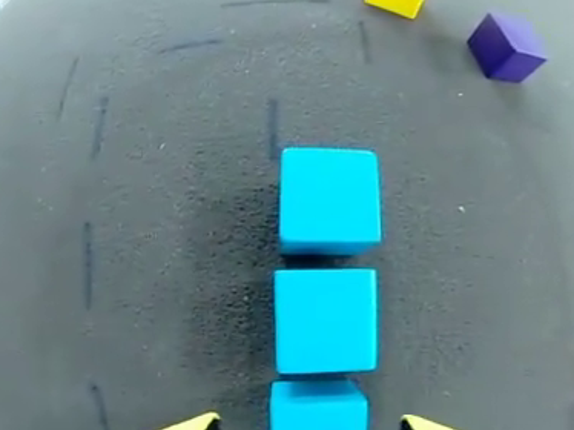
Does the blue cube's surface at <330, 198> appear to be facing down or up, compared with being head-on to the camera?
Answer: up
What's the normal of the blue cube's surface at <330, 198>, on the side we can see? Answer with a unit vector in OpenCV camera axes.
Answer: x=0.00, y=-0.29, z=-0.96
